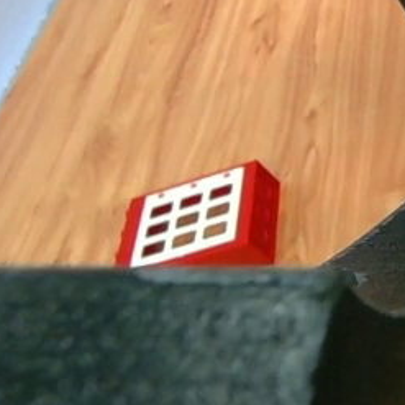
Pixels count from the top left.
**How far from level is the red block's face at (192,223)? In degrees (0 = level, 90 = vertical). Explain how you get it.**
Normal (right, down, forward): x=-0.57, y=-0.49, z=-0.65
Up: x=-0.57, y=-0.50, z=-0.65
Result: 1 degree

